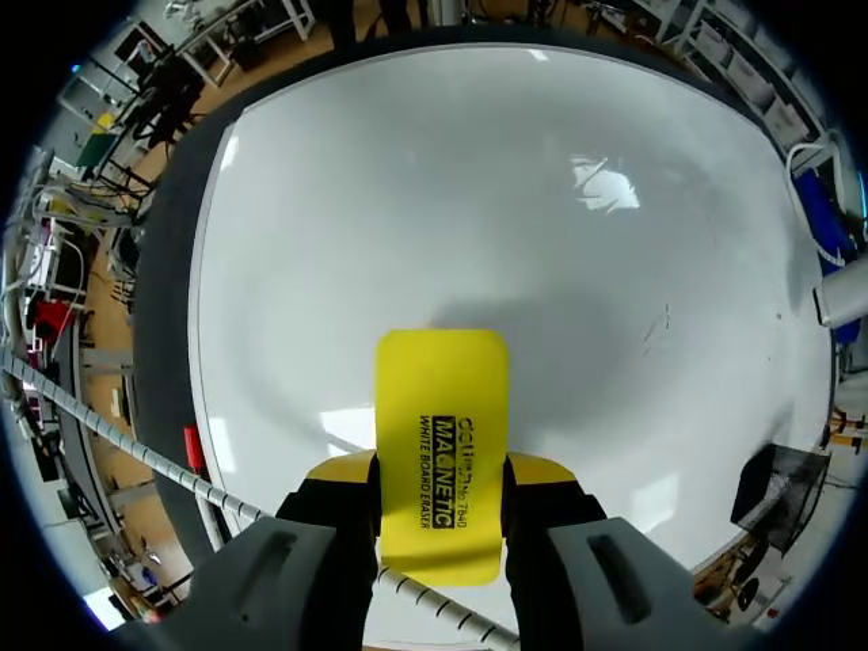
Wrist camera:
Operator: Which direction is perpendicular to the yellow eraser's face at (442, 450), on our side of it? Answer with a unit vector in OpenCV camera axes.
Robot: (-0.02, -0.19, -0.98)
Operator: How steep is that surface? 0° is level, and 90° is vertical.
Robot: 7 deg
